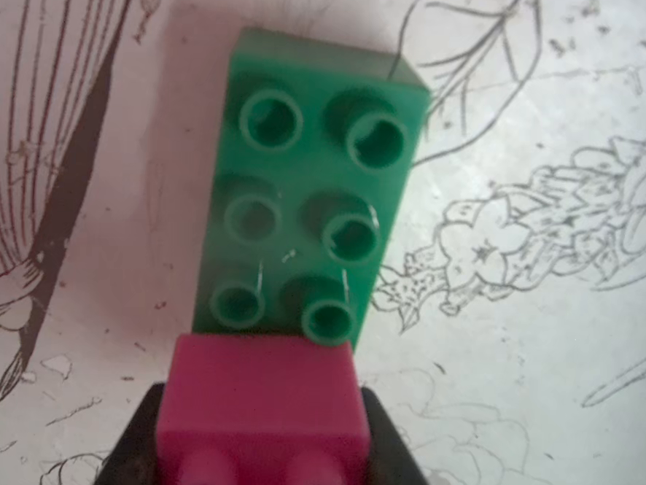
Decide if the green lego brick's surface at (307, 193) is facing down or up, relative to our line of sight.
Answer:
down
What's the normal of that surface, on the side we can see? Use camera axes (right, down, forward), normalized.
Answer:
[0.06, 0.51, -0.86]
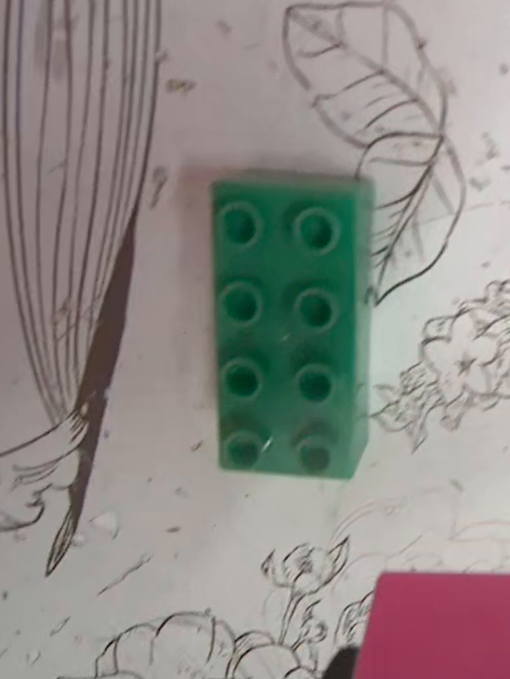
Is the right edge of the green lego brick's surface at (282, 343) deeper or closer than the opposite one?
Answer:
closer
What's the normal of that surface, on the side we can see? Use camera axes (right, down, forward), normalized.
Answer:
[-0.30, 0.28, -0.91]
